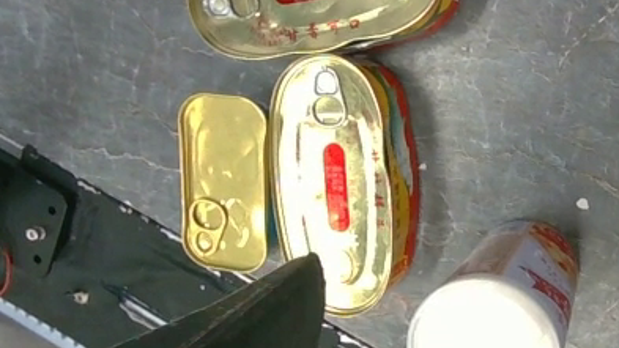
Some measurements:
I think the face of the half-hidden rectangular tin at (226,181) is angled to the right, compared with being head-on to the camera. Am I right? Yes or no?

No

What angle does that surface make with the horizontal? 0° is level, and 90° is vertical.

1 degree

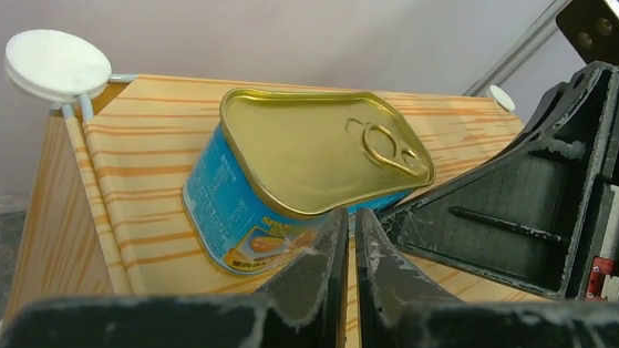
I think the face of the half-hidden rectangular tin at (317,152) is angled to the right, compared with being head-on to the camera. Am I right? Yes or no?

Yes

